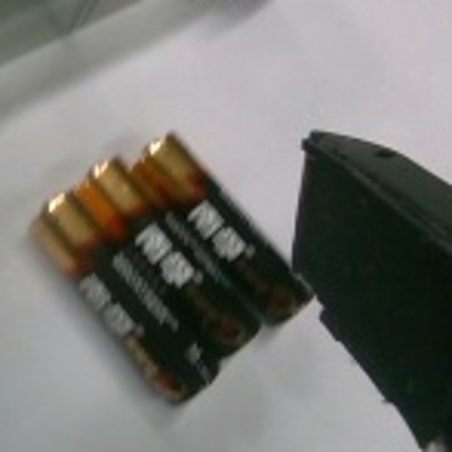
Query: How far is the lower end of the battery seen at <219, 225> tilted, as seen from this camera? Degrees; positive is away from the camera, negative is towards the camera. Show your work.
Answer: Ends: lower <295, 312>; upper <150, 144>
Axis, upper to lower (right, down, forward): [0.64, 0.77, 0.08]
Result: 5
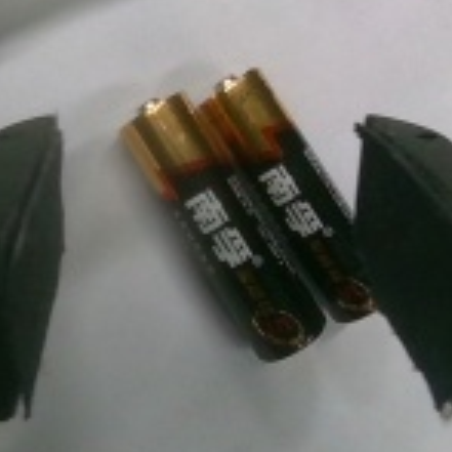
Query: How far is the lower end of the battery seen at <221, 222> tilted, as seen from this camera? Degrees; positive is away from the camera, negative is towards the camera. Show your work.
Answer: Ends: lower <298, 350>; upper <149, 102>
Axis, upper to lower (right, down, forward): [0.51, 0.86, 0.08]
Result: 4
